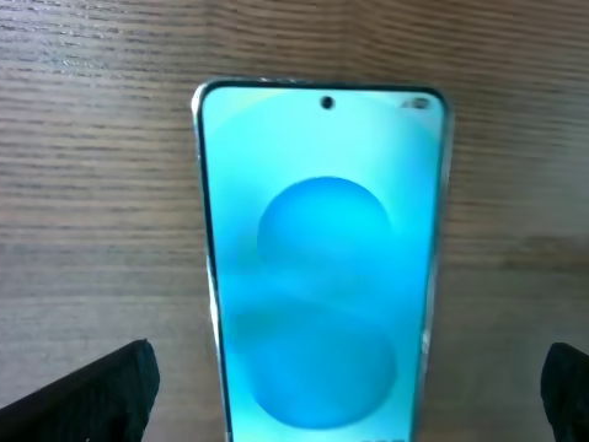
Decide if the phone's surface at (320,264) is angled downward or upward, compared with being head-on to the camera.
downward

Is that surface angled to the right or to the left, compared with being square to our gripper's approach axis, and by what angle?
7° to the right

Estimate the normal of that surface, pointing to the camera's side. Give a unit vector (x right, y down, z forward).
(-0.03, 0.32, -0.95)

